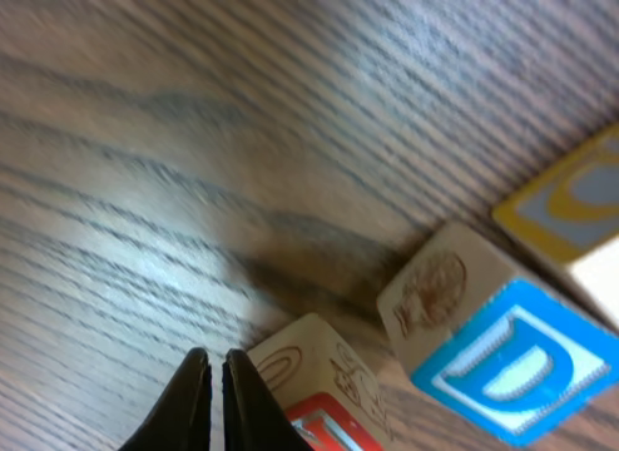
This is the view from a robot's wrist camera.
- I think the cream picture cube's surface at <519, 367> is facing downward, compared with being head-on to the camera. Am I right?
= yes
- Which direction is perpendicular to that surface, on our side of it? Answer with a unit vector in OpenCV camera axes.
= (0.04, 0.35, -0.94)
